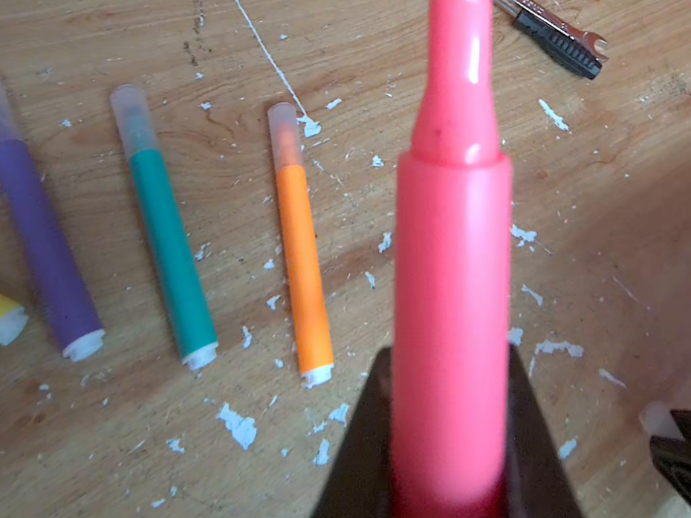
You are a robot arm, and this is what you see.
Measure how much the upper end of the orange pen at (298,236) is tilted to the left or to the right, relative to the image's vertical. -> left by 8°
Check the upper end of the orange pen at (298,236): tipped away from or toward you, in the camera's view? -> away
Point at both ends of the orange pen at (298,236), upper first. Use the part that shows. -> (280,102) and (319,384)
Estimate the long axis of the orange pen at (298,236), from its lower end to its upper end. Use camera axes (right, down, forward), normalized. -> [-0.21, -0.97, 0.15]
